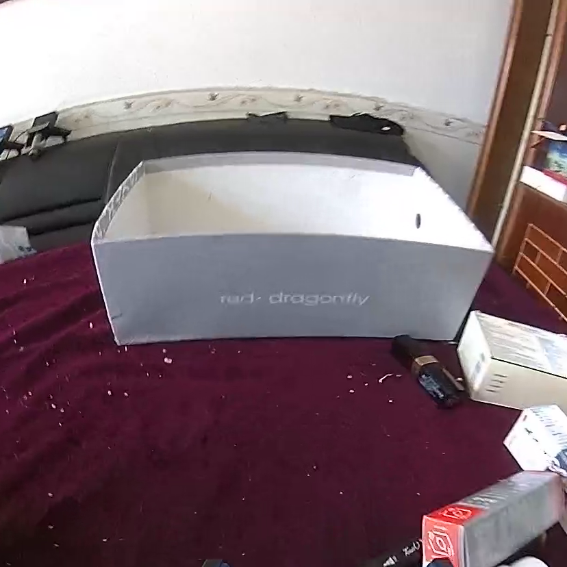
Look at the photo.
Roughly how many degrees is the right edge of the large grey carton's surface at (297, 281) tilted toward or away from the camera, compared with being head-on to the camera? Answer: 7 deg away
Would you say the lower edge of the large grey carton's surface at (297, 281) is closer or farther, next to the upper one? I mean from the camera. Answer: farther
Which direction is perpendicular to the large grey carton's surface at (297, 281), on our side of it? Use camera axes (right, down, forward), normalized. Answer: (0.08, 0.59, -0.81)
